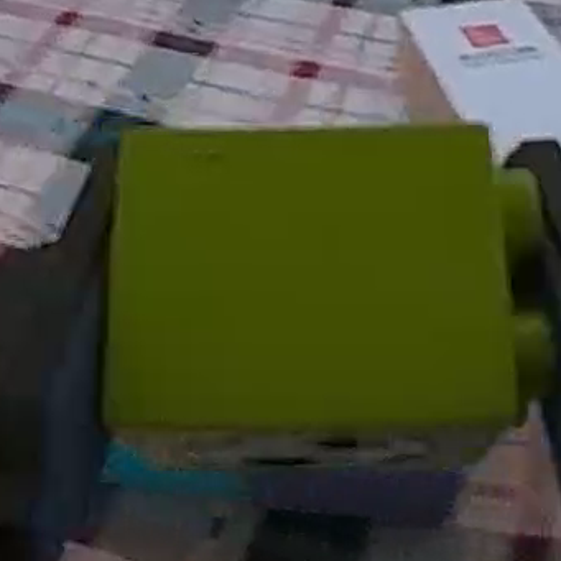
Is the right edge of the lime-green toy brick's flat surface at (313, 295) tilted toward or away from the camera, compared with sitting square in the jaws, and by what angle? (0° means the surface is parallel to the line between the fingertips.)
toward by 3°
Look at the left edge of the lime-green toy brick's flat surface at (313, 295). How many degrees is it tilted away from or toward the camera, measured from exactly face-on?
away by 3°
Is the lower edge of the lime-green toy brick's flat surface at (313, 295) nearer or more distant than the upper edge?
nearer
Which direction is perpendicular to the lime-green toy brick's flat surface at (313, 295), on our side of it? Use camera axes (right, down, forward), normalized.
(-0.08, -0.29, -0.95)
